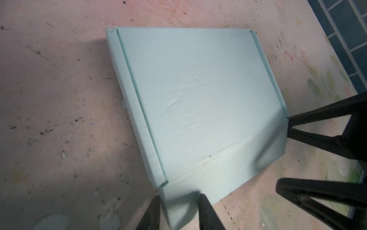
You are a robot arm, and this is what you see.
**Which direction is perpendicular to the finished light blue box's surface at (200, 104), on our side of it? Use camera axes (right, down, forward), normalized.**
(0.39, -0.28, -0.87)

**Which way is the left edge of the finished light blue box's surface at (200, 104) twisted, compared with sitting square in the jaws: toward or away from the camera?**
toward

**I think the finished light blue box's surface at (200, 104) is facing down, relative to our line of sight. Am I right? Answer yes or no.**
no

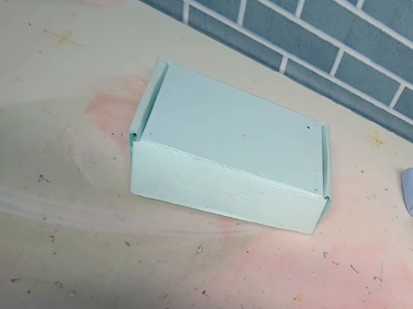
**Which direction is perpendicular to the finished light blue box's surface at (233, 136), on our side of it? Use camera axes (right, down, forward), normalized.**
(0.16, -0.73, -0.66)

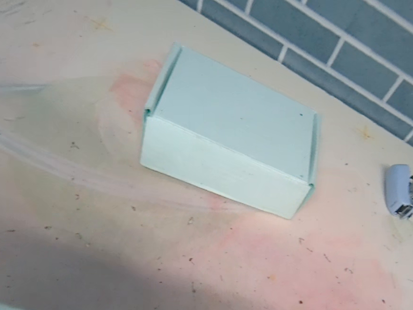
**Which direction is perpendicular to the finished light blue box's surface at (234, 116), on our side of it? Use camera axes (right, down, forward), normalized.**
(0.25, -0.70, -0.67)

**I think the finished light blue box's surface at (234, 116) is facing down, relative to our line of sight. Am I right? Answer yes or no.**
no

